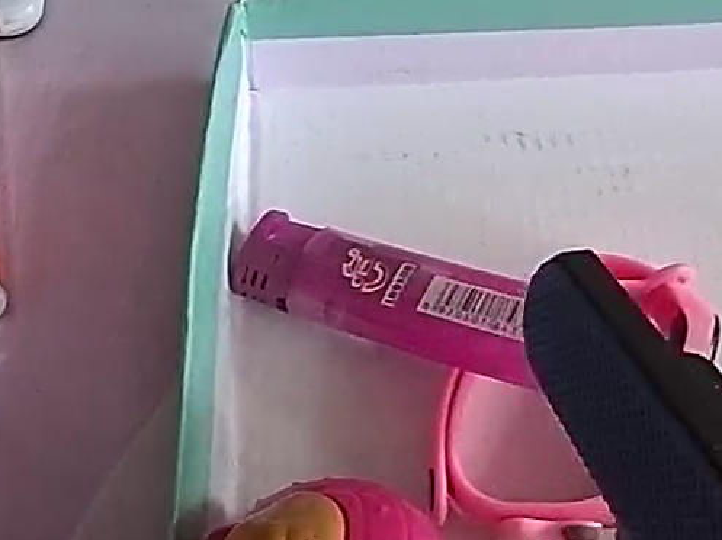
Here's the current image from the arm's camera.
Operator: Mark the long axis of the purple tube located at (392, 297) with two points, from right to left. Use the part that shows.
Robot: (548, 348) and (237, 241)
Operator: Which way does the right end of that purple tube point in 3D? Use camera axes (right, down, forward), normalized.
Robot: [0.85, 0.30, -0.42]
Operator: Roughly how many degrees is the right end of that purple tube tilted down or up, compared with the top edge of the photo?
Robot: 19 degrees down
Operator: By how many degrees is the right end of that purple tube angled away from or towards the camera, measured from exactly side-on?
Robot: 23 degrees towards
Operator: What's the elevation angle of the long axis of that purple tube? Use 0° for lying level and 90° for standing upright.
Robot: 19 degrees
